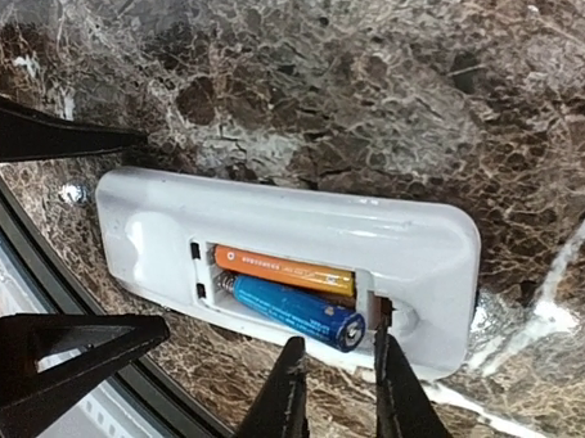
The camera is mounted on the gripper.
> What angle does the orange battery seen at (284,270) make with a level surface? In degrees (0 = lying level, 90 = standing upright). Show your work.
Ends: right (356,284); left (213,254)
Axis, left to right (right, down, forward): (0.88, 0.13, -0.46)
Up: (-0.48, 0.33, -0.81)
Result: 0 degrees
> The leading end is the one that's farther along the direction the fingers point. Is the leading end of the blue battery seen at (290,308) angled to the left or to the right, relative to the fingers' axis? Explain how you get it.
Ends: left (218,276); right (362,337)
Axis, right to left (right, down, forward): (-0.78, -0.23, 0.58)
Fingers: (0.09, -0.60, 0.79)
Result: Left
